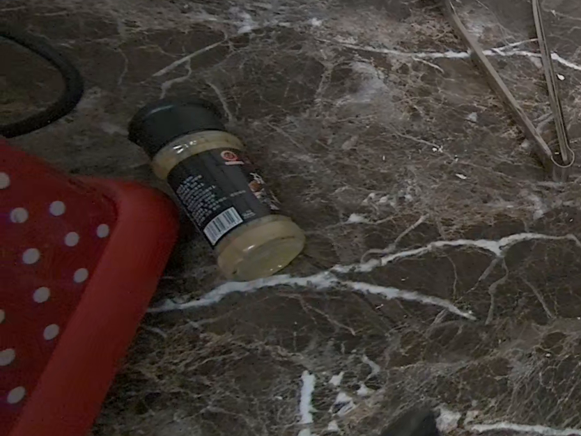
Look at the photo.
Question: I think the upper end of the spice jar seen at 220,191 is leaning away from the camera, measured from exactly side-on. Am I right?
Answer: Yes.

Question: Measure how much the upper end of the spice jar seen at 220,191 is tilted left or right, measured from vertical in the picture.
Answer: Left by 32 degrees.

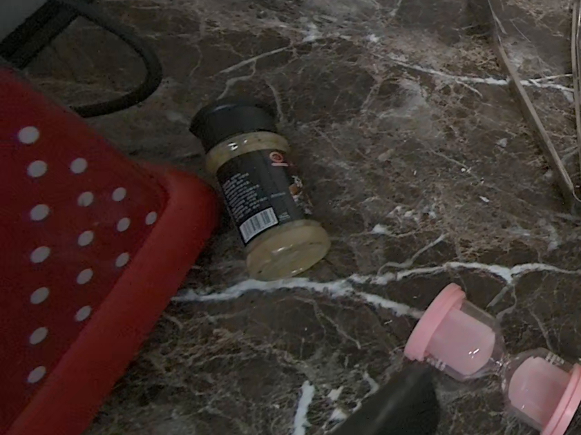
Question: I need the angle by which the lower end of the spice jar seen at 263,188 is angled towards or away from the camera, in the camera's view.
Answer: Towards the camera by 30 degrees.

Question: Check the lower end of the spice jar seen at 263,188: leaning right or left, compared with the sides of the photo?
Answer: Right.

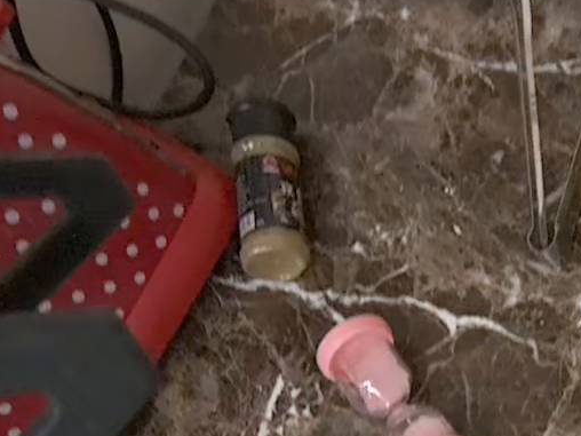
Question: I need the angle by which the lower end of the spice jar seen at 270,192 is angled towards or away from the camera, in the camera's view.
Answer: Towards the camera by 32 degrees.

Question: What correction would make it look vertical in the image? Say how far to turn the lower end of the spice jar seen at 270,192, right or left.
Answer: Turn it left by 6 degrees.

